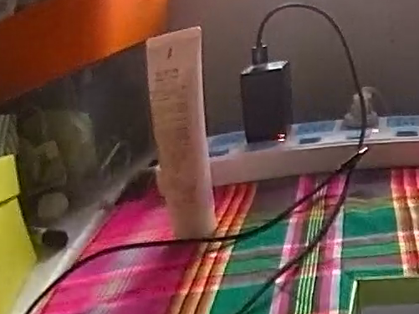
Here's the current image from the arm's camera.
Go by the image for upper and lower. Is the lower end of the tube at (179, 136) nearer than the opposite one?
no
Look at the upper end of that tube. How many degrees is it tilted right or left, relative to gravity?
1° right
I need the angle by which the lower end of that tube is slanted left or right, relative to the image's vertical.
7° right
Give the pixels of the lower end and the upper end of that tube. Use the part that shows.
(198, 240) and (170, 32)
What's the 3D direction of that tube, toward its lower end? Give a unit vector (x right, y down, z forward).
x=0.20, y=0.96, z=0.21
